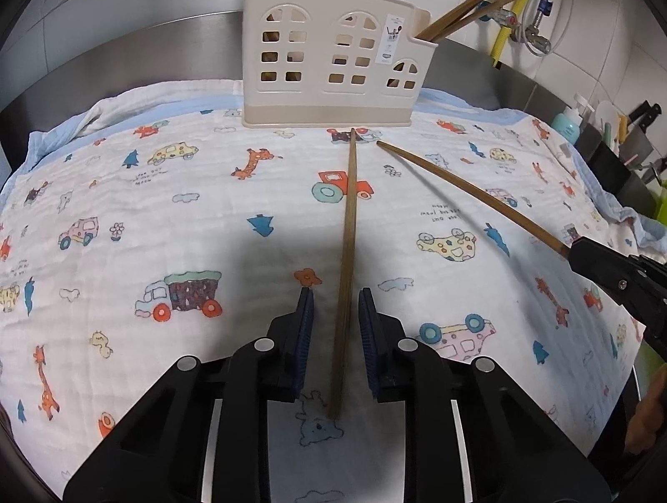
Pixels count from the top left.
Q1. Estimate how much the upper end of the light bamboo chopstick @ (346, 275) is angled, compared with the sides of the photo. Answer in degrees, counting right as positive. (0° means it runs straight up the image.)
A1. 4

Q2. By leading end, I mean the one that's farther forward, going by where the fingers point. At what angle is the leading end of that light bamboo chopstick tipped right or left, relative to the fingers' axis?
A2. right by 6°

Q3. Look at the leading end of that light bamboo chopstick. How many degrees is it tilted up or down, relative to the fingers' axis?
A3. up by 36°

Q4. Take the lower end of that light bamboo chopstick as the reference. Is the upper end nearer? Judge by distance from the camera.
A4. no

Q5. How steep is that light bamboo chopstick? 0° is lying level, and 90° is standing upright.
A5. 1°

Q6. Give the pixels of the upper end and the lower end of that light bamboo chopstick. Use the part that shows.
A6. (355, 129) and (334, 419)

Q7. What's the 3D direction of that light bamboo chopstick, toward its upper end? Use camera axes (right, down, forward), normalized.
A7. [0.09, -0.82, 0.56]

